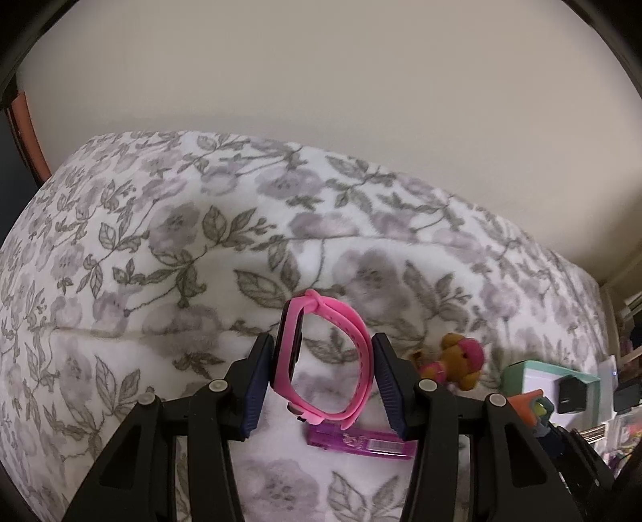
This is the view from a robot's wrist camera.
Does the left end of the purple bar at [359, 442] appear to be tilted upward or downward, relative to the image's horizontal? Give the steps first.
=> Ends: left [304, 431]; right [416, 449]
Result: Up.
